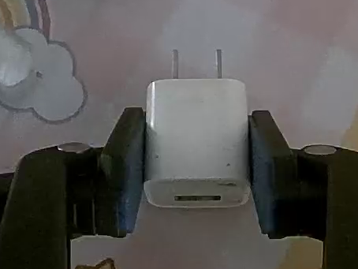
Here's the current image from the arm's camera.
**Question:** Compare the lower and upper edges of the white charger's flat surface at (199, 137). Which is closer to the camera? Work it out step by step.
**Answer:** Normal (right, down, forward): (-0.01, -0.38, -0.93)
Result: lower

